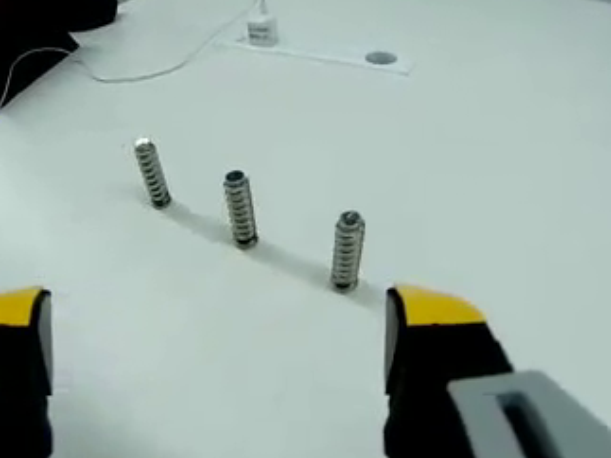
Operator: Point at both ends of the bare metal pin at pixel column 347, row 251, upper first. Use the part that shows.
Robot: column 352, row 211 and column 342, row 292
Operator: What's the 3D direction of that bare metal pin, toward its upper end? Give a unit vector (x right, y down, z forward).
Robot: (-0.01, -0.68, -0.74)
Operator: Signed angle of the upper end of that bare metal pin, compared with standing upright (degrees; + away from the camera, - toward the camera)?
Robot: 0
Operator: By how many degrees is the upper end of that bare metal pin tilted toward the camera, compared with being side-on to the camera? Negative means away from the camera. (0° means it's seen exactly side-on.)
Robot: 51
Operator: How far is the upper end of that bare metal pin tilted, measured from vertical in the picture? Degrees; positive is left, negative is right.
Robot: -7
